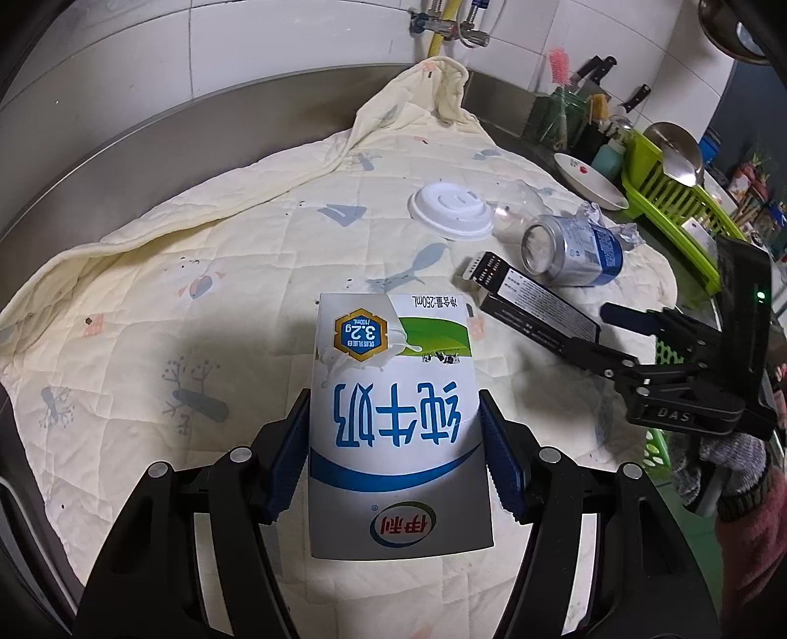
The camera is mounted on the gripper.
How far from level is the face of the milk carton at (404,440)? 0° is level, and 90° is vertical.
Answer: 7°
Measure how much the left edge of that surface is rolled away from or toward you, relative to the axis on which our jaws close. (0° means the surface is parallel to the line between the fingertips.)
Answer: toward by 4°
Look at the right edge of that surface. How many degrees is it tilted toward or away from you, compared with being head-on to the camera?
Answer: away by 6°
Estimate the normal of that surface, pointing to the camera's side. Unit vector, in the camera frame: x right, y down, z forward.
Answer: [0.07, -0.50, -0.86]
